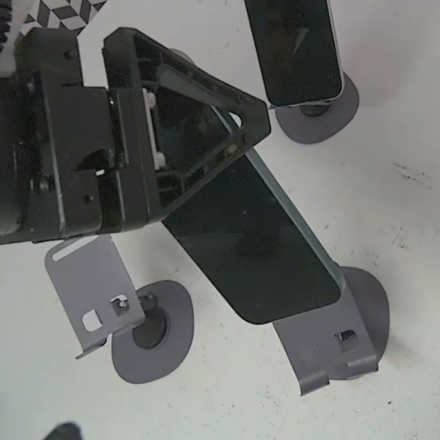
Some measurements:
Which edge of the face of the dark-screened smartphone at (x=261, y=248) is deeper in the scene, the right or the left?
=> Left
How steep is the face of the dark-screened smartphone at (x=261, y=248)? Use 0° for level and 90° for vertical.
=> 64°
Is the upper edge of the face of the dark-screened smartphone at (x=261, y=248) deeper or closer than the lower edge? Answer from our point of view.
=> Closer
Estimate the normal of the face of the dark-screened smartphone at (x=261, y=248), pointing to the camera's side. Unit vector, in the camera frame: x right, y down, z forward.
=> x=-0.25, y=0.64, z=-0.73
